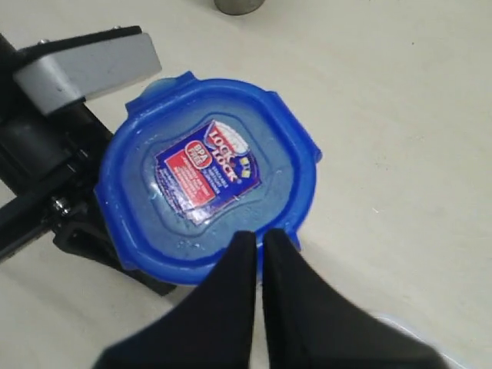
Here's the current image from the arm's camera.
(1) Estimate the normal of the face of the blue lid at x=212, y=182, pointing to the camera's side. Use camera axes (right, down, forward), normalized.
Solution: [-0.11, -0.35, -0.93]
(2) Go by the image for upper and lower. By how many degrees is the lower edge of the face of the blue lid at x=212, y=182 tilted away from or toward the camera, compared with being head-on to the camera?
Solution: 21° toward the camera
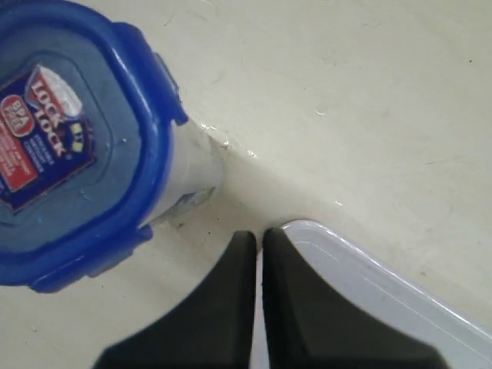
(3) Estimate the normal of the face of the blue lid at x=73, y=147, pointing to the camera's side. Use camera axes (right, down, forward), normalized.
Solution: [-0.07, -0.01, -1.00]
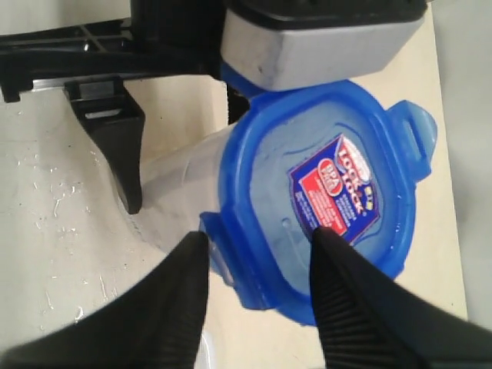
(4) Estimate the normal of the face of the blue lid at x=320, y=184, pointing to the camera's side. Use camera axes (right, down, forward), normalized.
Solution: [0.47, 0.01, -0.88]
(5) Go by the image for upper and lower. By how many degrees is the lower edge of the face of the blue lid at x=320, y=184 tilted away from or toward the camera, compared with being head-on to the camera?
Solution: 1° away from the camera
